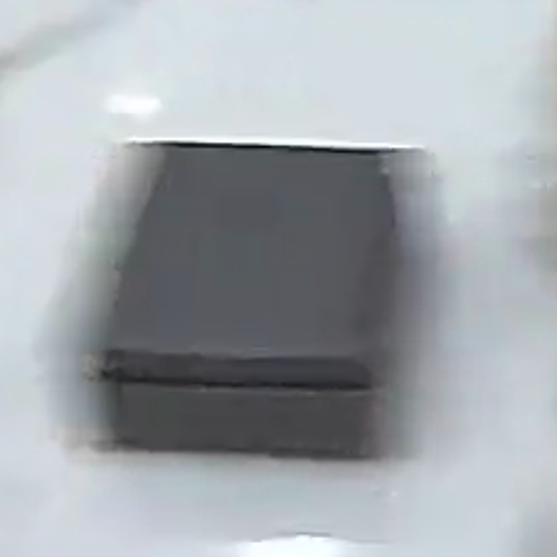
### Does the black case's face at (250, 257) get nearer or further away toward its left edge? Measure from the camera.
further away

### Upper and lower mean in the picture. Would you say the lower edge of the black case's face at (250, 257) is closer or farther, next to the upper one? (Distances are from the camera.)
closer

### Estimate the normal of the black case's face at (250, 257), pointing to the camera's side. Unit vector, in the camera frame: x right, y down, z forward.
[-0.12, -0.72, -0.68]

